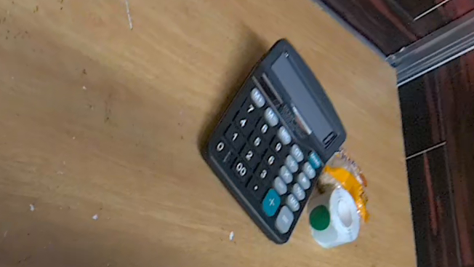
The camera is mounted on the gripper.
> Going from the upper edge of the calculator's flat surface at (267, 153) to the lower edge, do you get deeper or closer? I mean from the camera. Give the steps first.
Normal (right, down, forward): (0.66, -0.29, -0.70)
Result: closer
